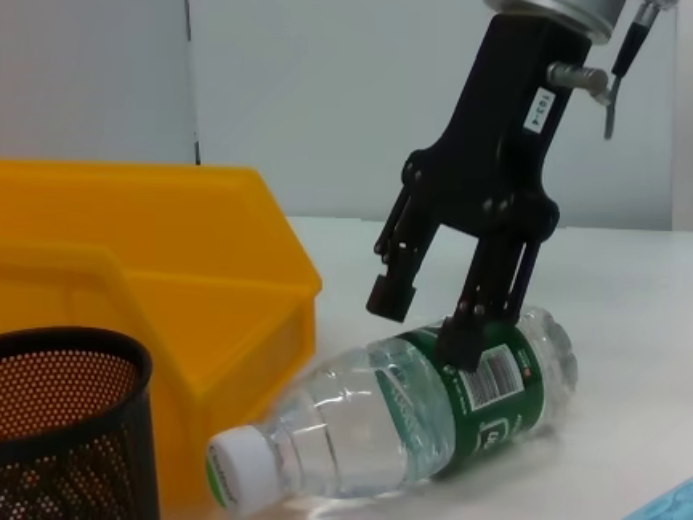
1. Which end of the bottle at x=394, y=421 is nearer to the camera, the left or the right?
The left end
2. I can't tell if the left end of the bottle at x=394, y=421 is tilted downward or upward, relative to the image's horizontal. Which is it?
Downward
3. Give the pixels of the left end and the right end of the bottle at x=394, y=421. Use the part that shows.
x=209, y=476 and x=580, y=366
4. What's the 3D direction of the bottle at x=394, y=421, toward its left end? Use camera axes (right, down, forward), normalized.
(-0.88, 0.19, -0.43)
